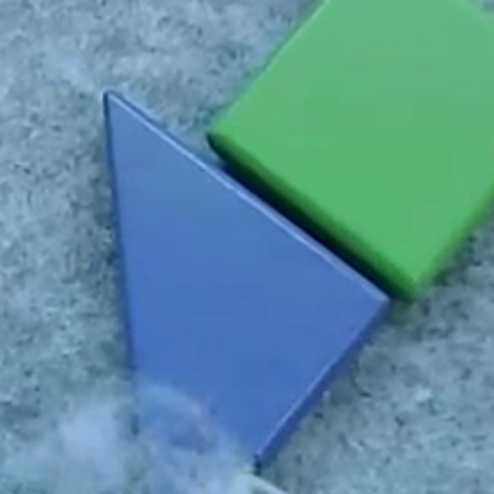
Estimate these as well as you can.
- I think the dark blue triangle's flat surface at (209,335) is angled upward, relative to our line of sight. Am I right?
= Yes
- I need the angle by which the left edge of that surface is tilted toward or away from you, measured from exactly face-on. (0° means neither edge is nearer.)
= Away from me by 2 degrees
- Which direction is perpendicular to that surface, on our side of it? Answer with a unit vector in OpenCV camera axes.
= (0.00, -0.31, -0.95)
